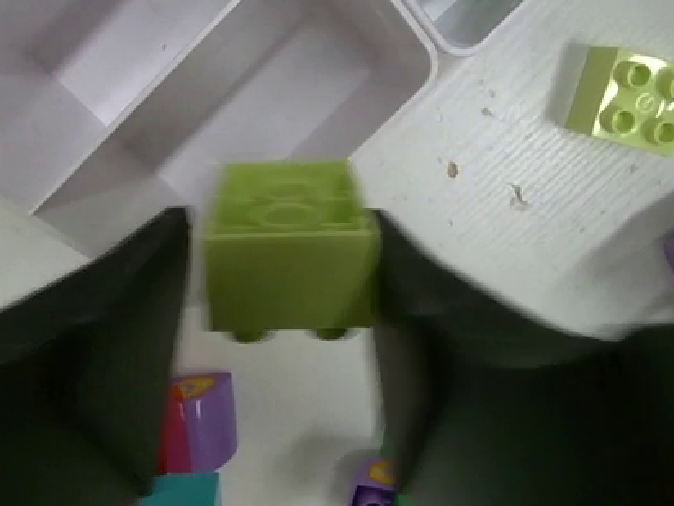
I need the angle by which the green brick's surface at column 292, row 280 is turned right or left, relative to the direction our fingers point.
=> 1° right.
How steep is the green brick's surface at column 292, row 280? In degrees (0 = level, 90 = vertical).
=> 6°.
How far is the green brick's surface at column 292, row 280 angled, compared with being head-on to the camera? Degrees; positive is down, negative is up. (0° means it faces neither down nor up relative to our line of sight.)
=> 29
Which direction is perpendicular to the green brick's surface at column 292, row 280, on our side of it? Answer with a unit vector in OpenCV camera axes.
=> x=0.08, y=0.44, z=-0.89
